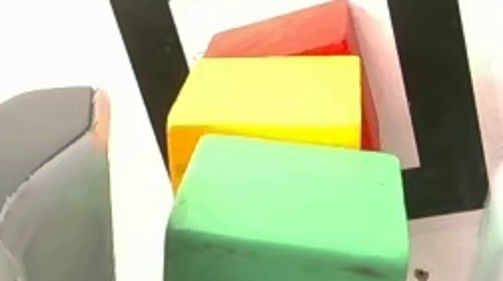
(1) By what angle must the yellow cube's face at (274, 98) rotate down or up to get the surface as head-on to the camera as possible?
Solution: Turn it down by 65°.
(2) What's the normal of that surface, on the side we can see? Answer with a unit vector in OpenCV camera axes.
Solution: (-0.07, -0.88, -0.47)
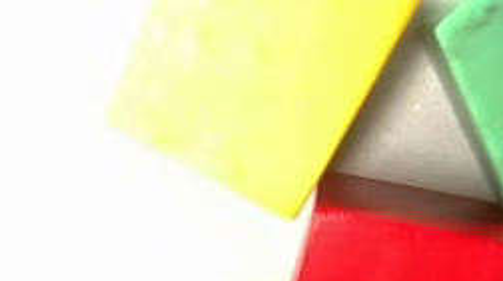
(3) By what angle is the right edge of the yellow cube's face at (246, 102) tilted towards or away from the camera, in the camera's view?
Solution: Towards by 6°.
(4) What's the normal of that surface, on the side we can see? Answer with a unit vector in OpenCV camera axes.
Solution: (-0.10, 0.10, -0.99)
